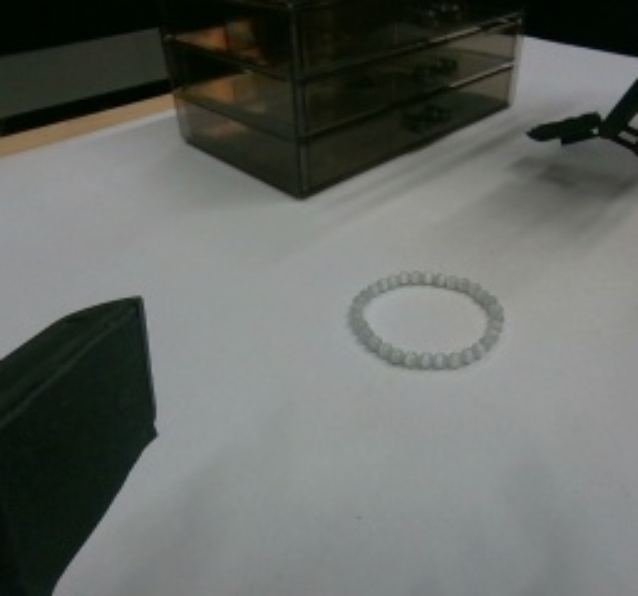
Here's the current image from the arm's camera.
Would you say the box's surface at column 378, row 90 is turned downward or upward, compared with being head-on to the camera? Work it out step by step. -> Normal (right, down, forward): (0.67, 0.41, -0.62)
Result: downward
